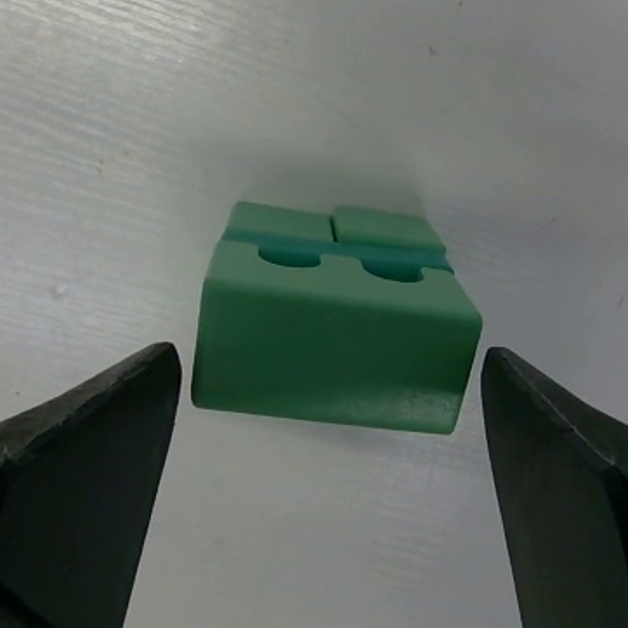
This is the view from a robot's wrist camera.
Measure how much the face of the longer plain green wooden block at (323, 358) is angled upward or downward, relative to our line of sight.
24 degrees down
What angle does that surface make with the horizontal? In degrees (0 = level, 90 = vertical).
3 degrees
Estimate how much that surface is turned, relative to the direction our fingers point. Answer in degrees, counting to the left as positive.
-6
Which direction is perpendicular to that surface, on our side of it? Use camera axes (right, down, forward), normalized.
x=0.02, y=0.35, z=-0.94
